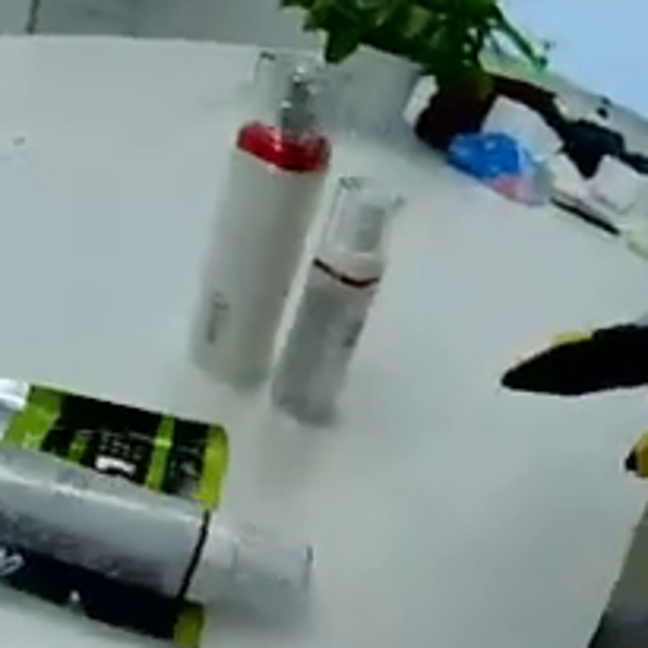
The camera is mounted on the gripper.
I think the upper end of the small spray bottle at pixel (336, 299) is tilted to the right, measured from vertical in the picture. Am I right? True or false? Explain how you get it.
Ends: upper (375, 183); lower (294, 415)
Result: true
